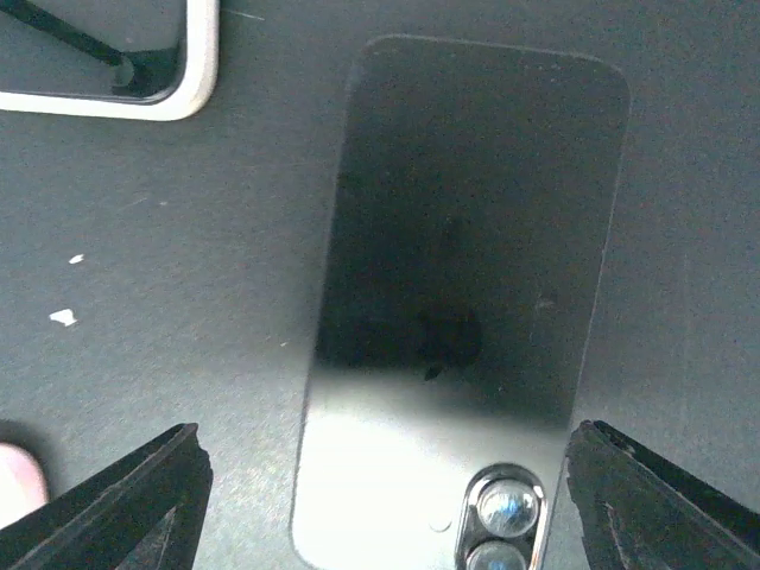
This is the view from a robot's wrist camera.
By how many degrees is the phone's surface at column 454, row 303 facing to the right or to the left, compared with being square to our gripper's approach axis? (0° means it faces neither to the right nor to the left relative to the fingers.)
3° left
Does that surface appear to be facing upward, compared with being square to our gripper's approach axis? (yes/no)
Yes
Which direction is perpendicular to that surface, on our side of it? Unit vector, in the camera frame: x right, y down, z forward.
(-0.06, 0.08, -1.00)
